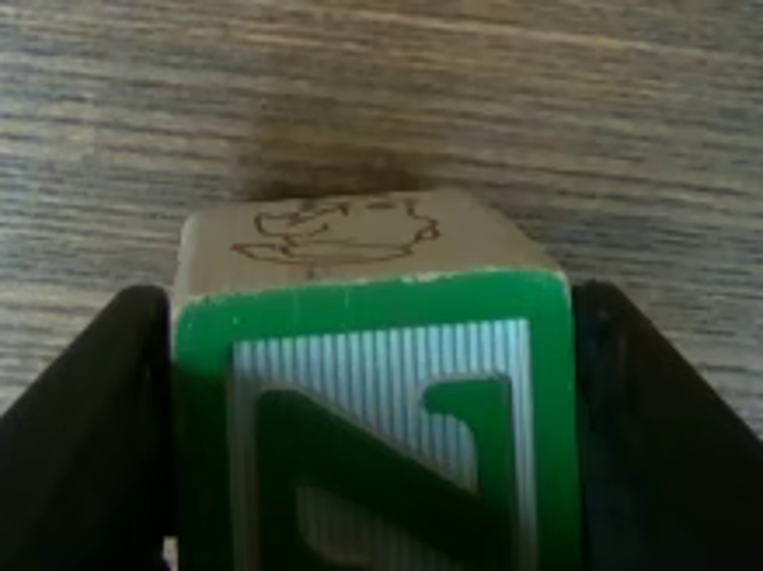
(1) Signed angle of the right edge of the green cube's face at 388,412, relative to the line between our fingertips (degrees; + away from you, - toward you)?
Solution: 4
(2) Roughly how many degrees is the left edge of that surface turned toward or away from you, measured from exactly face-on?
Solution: 5 deg toward me.
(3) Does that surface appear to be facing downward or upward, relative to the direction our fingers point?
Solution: Upward.
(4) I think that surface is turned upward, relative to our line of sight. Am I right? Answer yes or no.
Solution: No.
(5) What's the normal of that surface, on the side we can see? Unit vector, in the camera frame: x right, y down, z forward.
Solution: [0.08, 0.29, -0.96]
